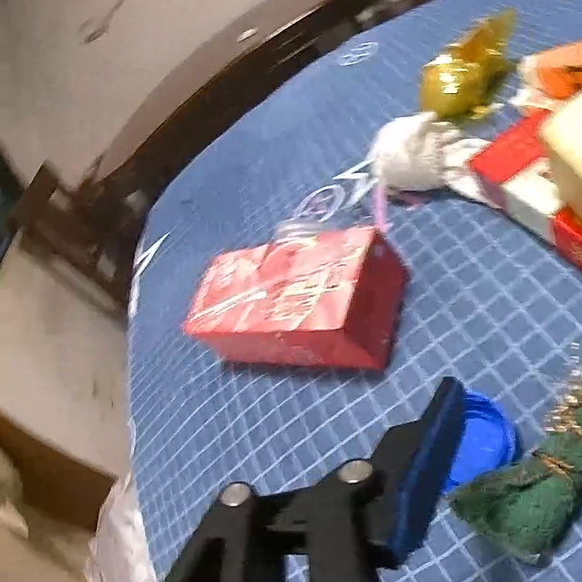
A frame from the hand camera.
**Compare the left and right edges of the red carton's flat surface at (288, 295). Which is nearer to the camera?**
right

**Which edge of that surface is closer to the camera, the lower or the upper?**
lower

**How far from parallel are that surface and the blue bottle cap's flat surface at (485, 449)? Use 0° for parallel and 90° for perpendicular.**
5°

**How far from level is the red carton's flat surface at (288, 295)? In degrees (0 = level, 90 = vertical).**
2°

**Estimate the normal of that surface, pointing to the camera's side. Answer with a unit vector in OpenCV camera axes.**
[-0.64, -0.49, -0.59]

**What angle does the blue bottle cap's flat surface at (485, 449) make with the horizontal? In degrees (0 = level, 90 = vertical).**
4°

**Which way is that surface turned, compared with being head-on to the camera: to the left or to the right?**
left

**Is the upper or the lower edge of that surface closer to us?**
lower

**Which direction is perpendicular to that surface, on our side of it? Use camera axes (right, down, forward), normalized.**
[-0.65, -0.56, -0.52]

